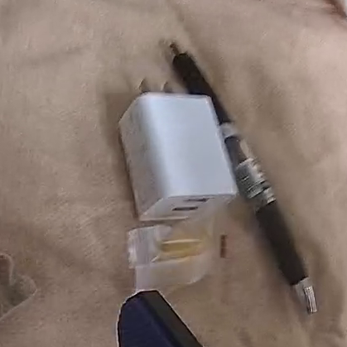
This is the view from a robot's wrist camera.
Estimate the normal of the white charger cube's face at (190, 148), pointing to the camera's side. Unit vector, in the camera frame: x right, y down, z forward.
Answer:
x=0.43, y=-0.44, z=-0.79
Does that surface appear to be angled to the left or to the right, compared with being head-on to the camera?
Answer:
Right
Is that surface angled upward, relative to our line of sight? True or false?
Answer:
True
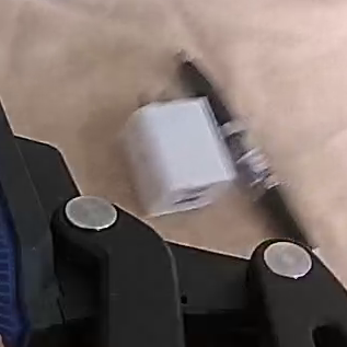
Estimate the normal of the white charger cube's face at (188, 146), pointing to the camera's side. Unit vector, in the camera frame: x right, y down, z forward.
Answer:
x=0.38, y=-0.50, z=-0.78
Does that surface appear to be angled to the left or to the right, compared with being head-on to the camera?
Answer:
Right
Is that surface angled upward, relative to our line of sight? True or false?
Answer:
True
